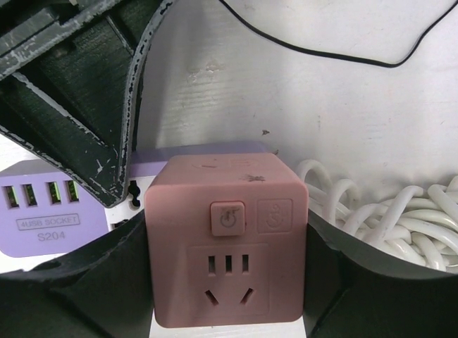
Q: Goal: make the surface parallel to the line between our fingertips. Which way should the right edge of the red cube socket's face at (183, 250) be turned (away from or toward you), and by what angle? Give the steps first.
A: Normal (right, down, forward): x=0.04, y=0.17, z=-0.99
Line between the fingertips: x=1.00, y=0.00, z=0.00
Result: turn it 2 degrees toward me
